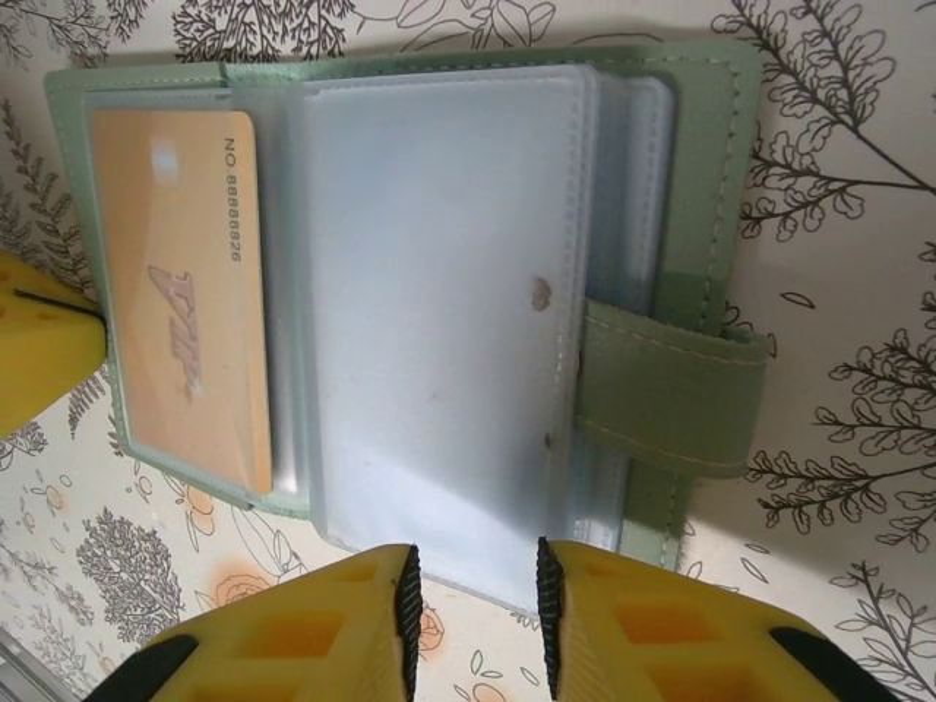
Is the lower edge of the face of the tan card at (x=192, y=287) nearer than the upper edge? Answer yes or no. No
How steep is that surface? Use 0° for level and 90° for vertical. 3°
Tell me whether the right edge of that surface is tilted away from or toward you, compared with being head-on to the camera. Toward
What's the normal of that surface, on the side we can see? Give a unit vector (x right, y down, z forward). (-0.47, 0.24, -0.85)
